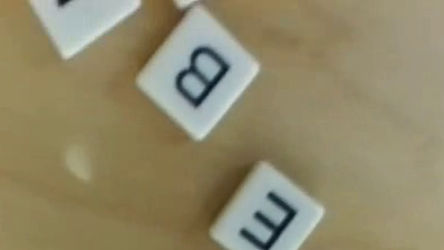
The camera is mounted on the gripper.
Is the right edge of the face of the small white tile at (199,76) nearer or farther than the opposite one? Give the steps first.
Normal (right, down, forward): [0.22, 0.02, -0.98]
Result: farther
